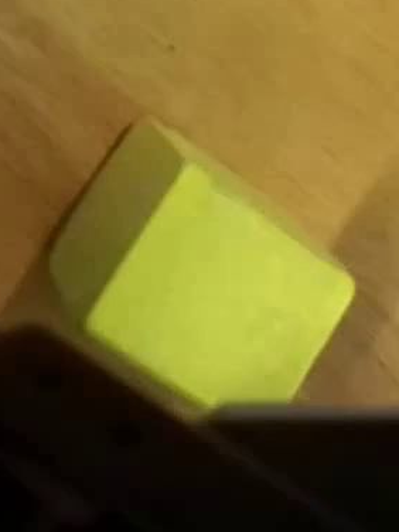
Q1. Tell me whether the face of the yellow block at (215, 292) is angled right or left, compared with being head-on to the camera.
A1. right

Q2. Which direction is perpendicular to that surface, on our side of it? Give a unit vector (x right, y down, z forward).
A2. x=0.37, y=0.19, z=-0.91

